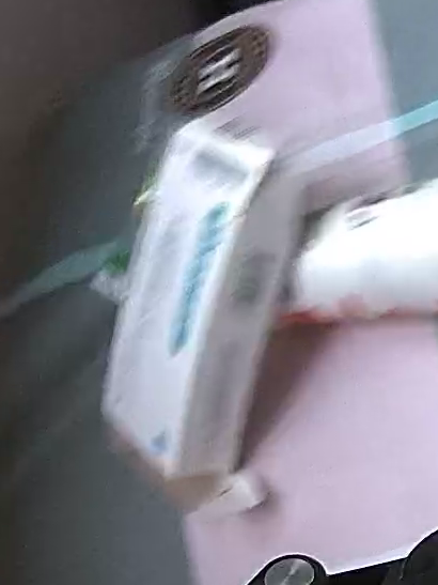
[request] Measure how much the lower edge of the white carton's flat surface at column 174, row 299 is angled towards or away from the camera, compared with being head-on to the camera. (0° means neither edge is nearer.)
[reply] 9° towards
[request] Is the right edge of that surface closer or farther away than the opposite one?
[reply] closer
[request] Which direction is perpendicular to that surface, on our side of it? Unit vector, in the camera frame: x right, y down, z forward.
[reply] [-0.74, -0.11, -0.66]
